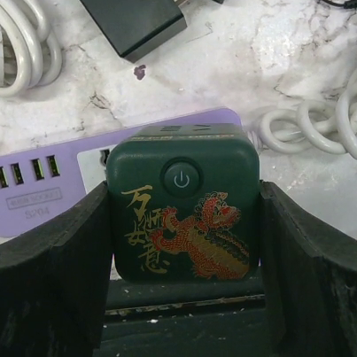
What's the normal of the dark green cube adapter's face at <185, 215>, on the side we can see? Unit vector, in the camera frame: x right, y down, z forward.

x=-0.10, y=0.21, z=-0.97

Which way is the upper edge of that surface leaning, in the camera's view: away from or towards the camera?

towards the camera

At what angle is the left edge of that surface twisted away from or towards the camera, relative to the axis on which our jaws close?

0°

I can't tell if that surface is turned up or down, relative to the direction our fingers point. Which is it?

up

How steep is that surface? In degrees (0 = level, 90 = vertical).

2°

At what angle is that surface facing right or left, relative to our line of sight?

5° left

